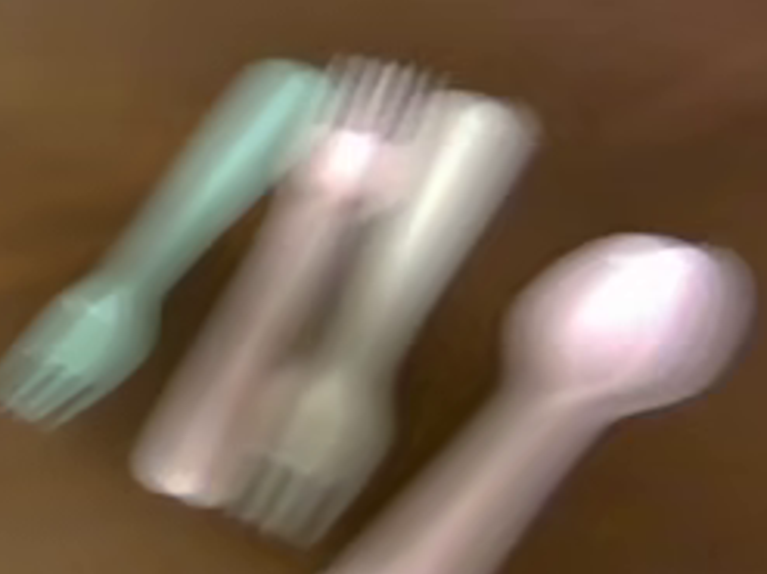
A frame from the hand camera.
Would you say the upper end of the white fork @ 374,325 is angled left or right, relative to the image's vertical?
Right.
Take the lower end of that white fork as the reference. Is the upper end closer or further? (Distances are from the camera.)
Further.
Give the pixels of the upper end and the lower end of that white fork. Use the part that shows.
495,101 and 263,531
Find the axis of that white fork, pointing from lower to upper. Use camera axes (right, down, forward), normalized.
(0.38, -0.81, 0.44)
